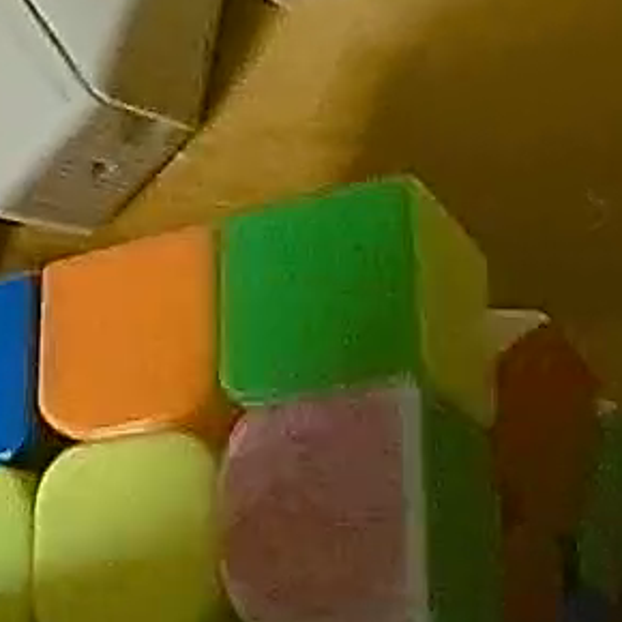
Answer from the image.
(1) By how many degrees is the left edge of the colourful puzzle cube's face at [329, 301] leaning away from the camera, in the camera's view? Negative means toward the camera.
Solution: 22
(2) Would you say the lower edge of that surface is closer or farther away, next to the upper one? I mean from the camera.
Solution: closer
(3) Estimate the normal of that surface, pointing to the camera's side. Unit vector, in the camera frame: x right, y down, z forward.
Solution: [-0.37, -0.31, -0.87]
